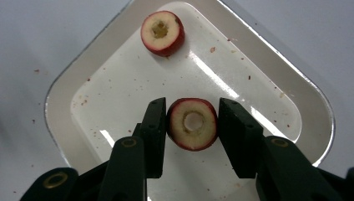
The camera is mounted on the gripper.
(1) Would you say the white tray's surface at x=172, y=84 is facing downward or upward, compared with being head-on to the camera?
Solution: up
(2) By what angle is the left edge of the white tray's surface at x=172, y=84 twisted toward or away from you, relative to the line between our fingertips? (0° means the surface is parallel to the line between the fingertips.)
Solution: away by 15 deg
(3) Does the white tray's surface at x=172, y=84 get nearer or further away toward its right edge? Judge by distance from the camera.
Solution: nearer
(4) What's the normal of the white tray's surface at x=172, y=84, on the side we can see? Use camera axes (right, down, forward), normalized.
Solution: x=-0.26, y=-0.10, z=-0.96
